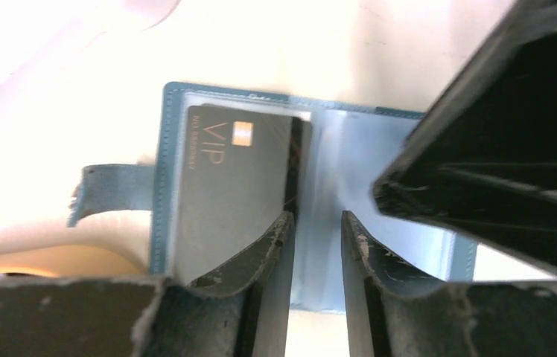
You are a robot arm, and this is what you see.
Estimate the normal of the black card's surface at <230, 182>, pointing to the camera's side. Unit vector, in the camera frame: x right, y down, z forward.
[-0.12, 0.06, -0.99]
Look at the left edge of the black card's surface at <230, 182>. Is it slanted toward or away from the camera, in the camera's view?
away
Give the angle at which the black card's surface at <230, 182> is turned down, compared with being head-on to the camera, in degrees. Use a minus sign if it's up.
4
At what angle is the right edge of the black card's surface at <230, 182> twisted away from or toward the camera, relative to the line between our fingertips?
1 deg away
